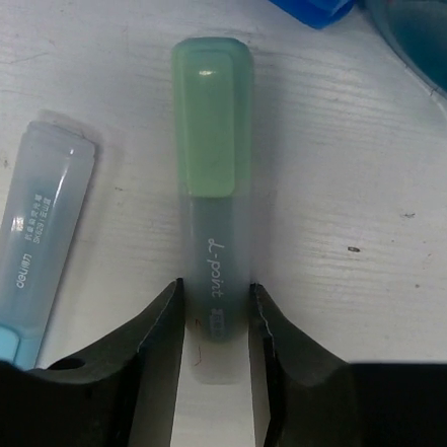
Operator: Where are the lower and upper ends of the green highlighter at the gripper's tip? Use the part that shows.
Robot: (221, 341) and (212, 37)
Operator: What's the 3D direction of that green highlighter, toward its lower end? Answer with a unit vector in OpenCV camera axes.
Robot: [0.02, 0.94, 0.34]
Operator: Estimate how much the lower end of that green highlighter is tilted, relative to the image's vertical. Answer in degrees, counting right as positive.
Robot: 2
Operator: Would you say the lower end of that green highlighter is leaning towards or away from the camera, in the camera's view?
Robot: away
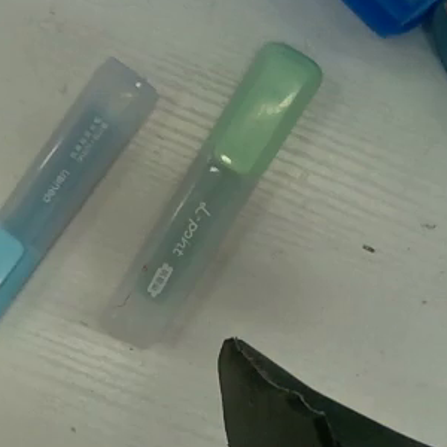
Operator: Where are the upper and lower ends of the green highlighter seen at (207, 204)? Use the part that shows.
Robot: (297, 50) and (126, 343)
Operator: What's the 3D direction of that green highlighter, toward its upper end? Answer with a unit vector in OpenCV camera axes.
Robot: [0.50, -0.85, -0.15]
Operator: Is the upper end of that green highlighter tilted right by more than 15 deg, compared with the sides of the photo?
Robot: yes
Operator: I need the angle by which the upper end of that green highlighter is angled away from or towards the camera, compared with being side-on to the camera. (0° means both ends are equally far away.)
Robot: 8 deg towards
